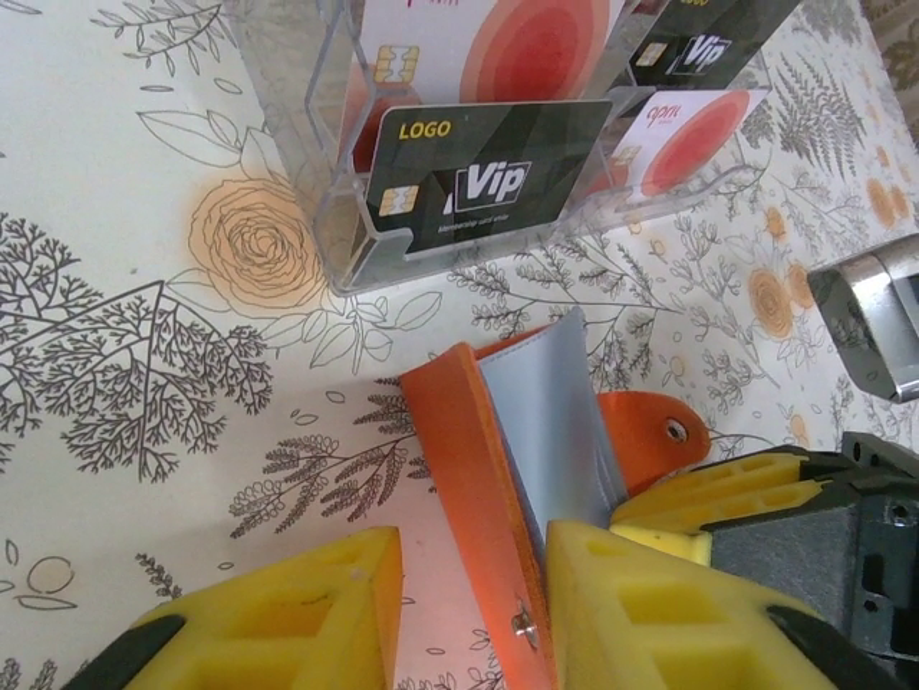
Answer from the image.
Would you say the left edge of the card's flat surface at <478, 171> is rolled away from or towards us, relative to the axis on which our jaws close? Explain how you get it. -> Normal (right, down, forward): (0.57, 0.70, -0.43)
Line between the fingertips: (1.00, -0.02, -0.02)
Result: towards
